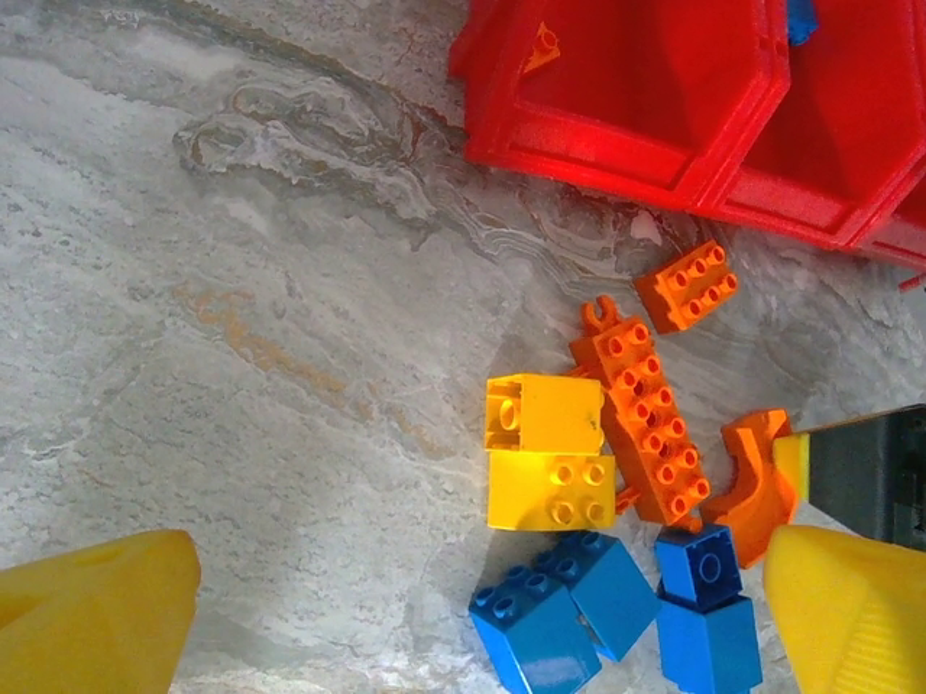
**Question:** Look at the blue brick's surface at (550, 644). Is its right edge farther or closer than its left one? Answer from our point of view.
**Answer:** Farther.

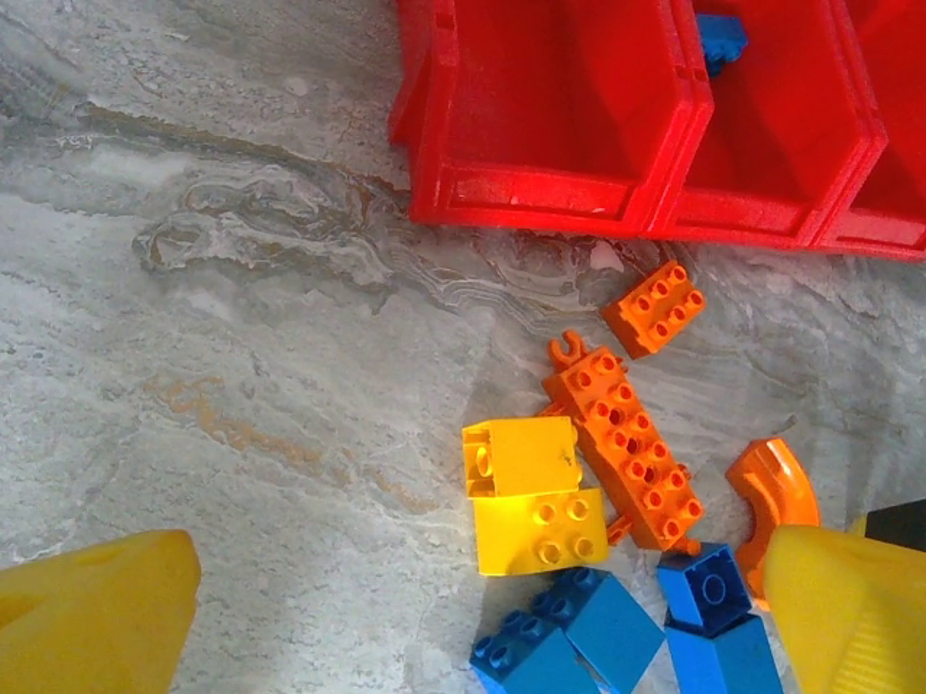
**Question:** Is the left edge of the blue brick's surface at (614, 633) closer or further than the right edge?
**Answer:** Closer.

